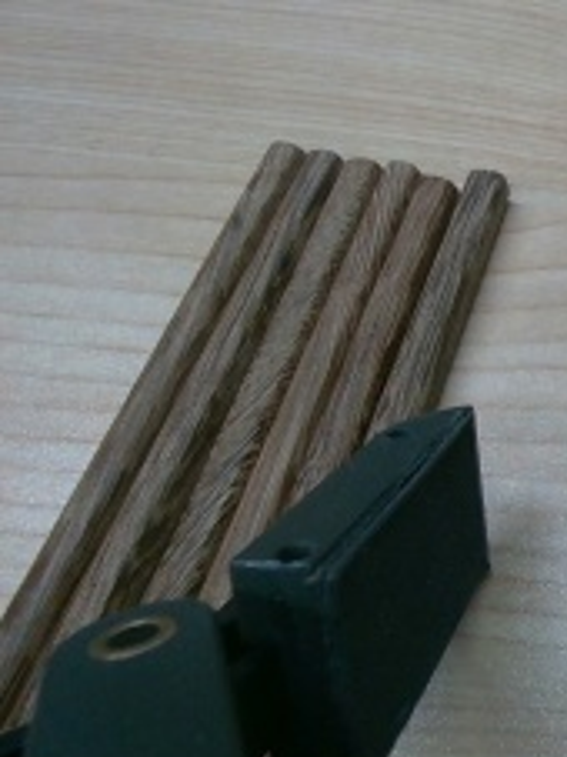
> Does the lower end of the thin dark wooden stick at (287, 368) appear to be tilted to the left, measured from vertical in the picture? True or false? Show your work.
Ends: lower (166, 603); upper (395, 159)
Result: true
